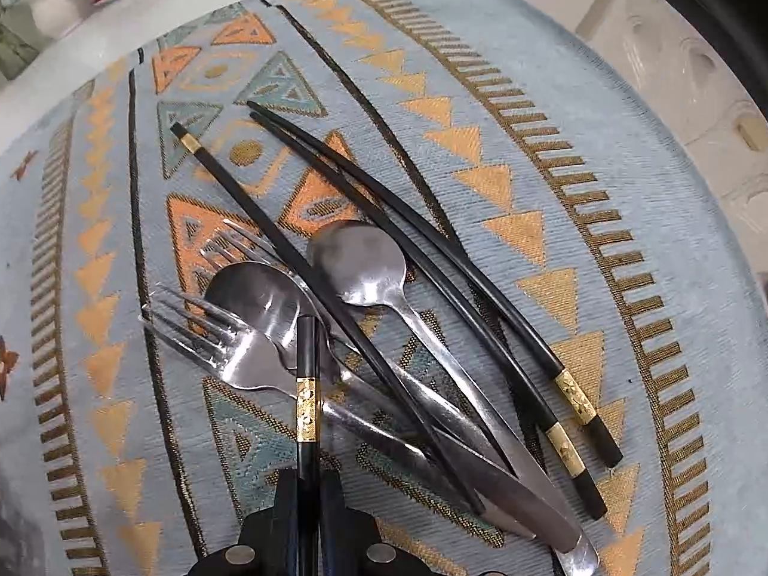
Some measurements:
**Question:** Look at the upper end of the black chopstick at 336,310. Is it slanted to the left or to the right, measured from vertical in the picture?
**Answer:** left

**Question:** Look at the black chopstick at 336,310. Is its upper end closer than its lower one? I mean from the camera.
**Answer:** no

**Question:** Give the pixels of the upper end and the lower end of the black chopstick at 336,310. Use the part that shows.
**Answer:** 172,123 and 481,514

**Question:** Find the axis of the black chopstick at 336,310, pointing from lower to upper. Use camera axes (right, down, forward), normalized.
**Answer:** x=-0.61, y=-0.72, z=0.34

